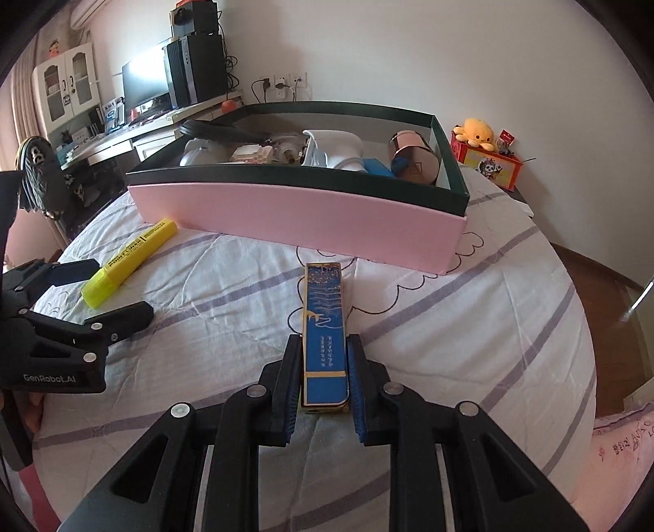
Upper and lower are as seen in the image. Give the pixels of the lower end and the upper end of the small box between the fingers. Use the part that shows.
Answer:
[328, 412] and [321, 262]
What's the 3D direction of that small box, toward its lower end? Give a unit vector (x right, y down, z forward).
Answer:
(0.04, 0.65, -0.76)
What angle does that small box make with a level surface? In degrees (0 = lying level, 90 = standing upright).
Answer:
6°
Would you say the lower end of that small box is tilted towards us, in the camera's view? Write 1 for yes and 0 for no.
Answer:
1
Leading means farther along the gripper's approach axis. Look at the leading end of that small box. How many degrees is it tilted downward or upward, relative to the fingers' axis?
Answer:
up by 29°
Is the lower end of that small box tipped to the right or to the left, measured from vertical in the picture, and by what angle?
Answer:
right by 3°
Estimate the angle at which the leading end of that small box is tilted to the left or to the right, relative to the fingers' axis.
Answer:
left by 2°
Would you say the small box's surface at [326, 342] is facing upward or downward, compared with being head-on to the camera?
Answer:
up
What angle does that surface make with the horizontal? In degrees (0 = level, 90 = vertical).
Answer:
6°
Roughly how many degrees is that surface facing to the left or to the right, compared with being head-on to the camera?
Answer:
0°
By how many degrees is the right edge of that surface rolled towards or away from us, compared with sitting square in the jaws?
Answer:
towards by 1°
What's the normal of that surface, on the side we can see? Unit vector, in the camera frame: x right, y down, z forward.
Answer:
(0.00, -0.76, -0.65)
